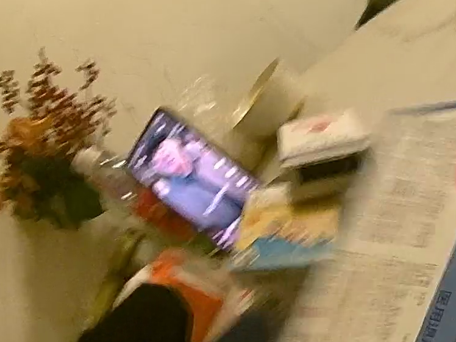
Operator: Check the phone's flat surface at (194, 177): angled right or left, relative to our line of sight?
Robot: Left
